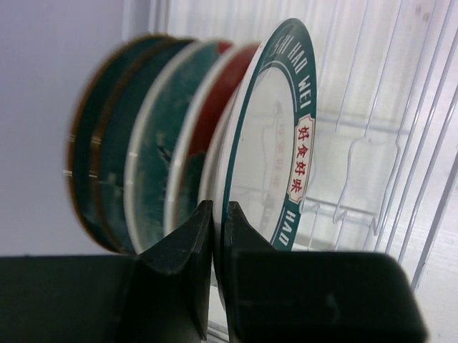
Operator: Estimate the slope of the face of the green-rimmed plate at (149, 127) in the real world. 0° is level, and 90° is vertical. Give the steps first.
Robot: Normal (right, down, forward): [0.83, 0.19, -0.53]
Up: [-0.36, 0.16, -0.92]
Result: 77°.
